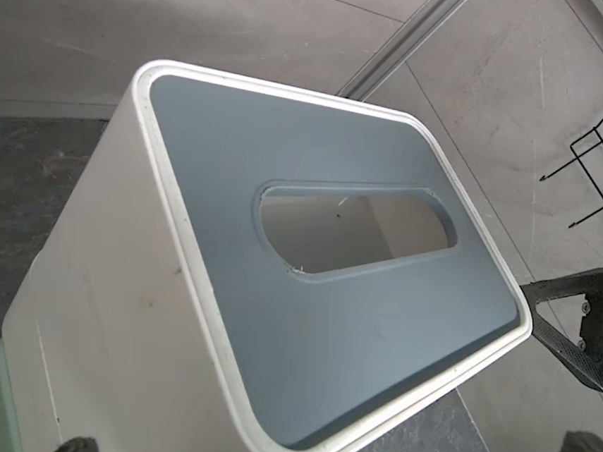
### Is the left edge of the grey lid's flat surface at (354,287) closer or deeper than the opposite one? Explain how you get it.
Normal (right, down, forward): x=0.59, y=-0.51, z=-0.62
Result: closer

